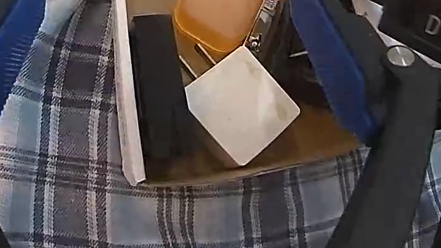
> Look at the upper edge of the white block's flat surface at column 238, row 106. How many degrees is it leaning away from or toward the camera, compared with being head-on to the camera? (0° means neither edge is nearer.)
4 degrees away
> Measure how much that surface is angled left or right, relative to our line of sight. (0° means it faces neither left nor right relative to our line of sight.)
3 degrees left
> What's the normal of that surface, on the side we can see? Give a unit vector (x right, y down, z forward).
[-0.10, -0.03, -0.99]
